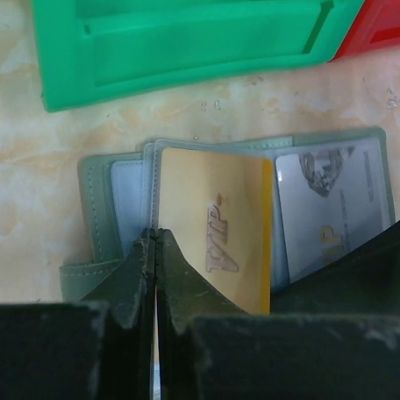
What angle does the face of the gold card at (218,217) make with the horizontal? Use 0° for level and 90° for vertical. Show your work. Normal (right, down, forward): (0.40, -0.04, -0.91)
Up: (0.46, 0.00, -0.89)
Result: 4°
